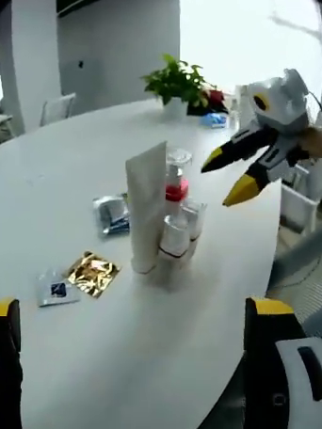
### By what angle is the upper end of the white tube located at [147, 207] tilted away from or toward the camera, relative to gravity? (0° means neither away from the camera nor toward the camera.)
4 degrees away

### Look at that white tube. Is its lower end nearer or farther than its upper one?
Farther

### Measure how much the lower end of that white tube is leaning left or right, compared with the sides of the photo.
1 degree left

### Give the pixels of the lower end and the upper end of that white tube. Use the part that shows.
[145, 273] and [147, 141]

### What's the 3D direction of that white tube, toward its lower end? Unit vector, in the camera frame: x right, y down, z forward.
[-0.06, 0.80, 0.59]

